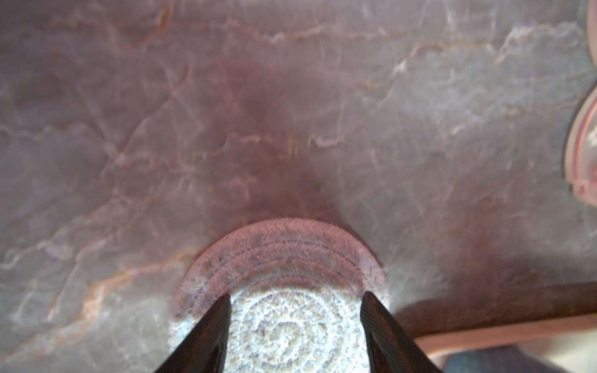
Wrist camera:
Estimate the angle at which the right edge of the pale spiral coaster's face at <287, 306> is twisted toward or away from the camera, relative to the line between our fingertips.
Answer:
away from the camera by 4 deg
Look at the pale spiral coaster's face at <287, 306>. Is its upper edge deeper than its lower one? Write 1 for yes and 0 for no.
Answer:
0
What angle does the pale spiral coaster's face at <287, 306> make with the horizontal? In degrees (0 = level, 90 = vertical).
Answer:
2 deg
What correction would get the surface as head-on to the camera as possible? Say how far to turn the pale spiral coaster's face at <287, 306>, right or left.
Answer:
turn it left by 3 deg
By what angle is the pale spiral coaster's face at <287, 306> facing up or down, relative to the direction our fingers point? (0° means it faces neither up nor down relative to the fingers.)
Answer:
up by 17 deg
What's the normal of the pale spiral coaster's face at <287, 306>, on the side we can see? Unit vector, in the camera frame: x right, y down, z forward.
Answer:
x=0.08, y=0.18, z=-0.98
